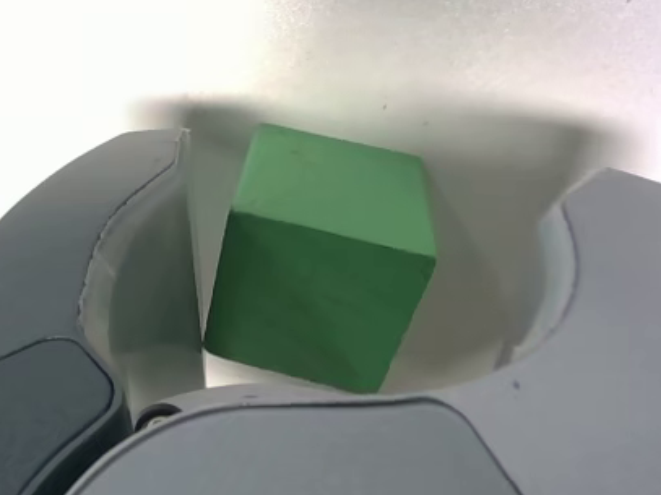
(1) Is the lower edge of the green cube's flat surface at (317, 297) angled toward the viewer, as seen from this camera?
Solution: no
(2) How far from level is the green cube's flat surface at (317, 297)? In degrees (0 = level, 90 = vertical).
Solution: 6 degrees
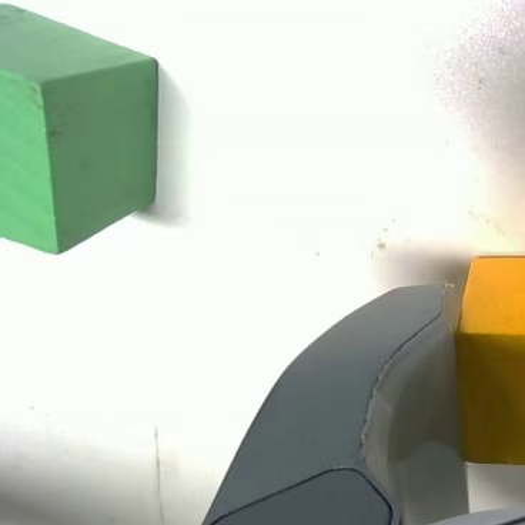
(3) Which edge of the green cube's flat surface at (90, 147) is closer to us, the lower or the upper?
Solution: the upper edge
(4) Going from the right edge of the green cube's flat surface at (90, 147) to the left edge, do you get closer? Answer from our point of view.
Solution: yes
